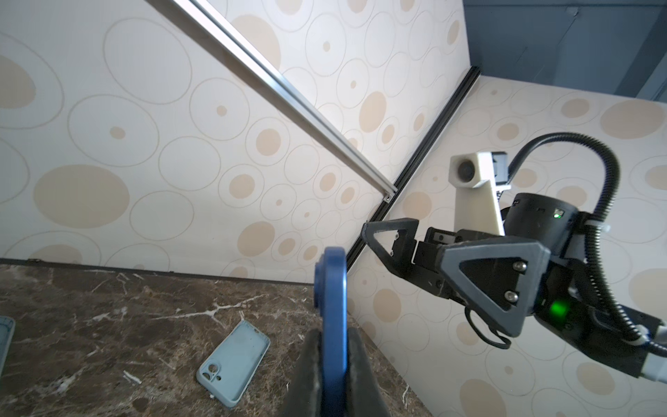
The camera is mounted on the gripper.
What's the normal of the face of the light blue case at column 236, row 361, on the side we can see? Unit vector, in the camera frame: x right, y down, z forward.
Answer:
(0.55, -0.83, -0.11)
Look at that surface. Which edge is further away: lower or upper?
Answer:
upper
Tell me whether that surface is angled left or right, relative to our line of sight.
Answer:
right
